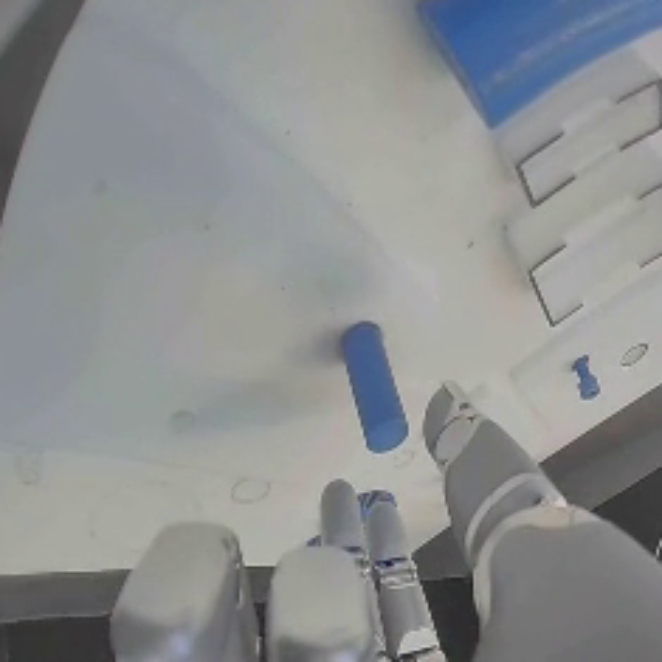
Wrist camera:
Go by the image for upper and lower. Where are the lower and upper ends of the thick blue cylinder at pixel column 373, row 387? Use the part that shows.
column 391, row 448 and column 355, row 324
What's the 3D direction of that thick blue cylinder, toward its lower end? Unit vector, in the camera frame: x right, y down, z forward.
[0.20, 0.67, -0.72]
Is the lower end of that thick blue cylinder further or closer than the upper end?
Closer.
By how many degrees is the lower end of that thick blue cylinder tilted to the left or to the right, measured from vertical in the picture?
16° right.
